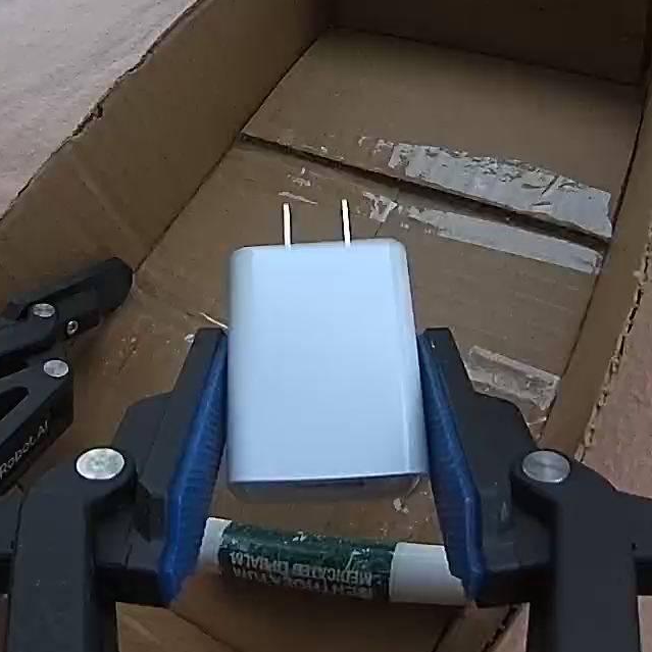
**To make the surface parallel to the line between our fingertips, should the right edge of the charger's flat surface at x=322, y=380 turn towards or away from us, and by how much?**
Turn it away from us by 3°

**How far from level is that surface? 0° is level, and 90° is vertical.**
10°

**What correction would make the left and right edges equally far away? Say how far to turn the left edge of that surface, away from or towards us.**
Turn it towards us by 3°

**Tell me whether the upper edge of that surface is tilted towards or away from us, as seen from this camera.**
Away from us

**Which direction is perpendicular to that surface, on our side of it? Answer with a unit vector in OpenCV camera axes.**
x=-0.05, y=-0.36, z=-0.93

